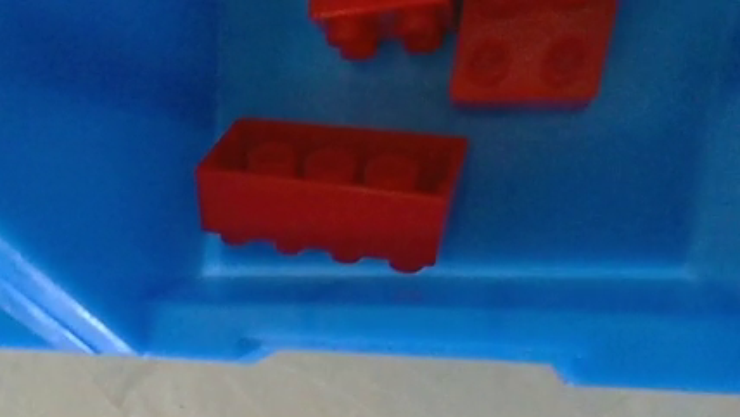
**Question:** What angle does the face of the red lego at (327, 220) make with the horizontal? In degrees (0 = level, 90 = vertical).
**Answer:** 30 degrees

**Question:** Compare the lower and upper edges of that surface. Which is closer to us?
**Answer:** The upper edge

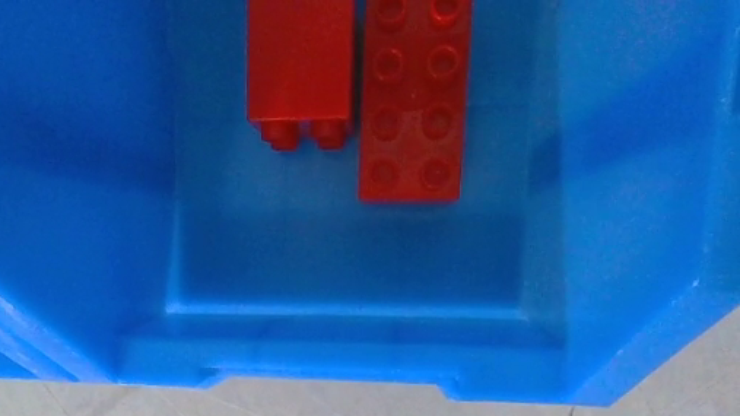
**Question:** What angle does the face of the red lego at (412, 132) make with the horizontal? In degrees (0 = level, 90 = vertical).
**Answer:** 4 degrees

